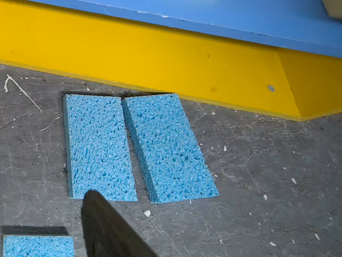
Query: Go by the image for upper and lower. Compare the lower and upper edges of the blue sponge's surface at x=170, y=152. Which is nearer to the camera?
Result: Lower
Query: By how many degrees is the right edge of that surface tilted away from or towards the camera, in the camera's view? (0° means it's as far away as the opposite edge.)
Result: Away by 36 deg
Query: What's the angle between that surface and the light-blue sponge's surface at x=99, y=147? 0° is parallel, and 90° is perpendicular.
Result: 0 deg
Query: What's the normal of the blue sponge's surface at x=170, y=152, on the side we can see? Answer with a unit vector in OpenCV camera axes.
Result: (0.58, -0.27, -0.77)
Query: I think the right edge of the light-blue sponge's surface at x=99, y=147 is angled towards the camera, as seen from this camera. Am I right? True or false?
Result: False
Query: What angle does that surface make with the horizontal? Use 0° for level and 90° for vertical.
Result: 0 deg
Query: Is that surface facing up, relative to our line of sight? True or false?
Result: True
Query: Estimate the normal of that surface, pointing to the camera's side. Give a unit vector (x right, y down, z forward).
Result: (0.58, -0.27, -0.77)
